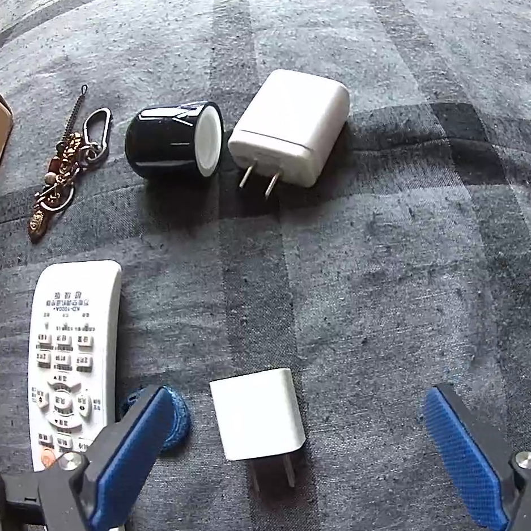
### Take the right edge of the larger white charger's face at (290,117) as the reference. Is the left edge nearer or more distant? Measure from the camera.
more distant

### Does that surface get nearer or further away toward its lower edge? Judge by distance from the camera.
nearer

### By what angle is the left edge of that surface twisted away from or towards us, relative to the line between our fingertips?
away from us by 6 degrees

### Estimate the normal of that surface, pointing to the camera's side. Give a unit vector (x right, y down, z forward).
(-0.19, -0.30, -0.94)

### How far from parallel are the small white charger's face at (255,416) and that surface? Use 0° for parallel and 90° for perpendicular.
6 degrees

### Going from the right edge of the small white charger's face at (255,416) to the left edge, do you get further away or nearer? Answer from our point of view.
further away

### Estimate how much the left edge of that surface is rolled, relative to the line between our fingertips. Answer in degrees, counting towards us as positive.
-6

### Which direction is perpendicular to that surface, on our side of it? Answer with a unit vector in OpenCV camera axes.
(-0.19, -0.39, -0.90)

